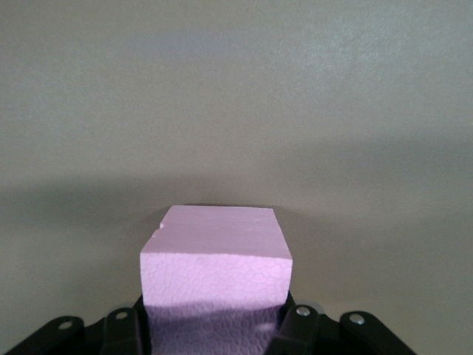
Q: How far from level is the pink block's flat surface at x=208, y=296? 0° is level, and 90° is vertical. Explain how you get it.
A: Normal (right, down, forward): x=0.05, y=0.21, z=-0.98
Up: x=0.02, y=0.15, z=-0.99
Result: 4°
